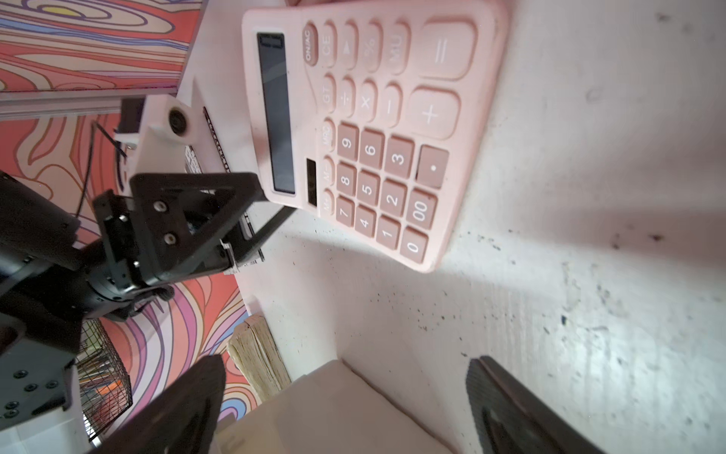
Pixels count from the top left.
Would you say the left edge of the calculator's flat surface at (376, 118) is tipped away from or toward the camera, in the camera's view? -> away from the camera
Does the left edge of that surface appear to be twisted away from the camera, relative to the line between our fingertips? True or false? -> true
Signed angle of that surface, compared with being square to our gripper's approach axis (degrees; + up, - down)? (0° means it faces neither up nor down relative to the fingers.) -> -2
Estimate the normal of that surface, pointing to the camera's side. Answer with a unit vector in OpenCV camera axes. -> (-0.55, 0.38, -0.74)
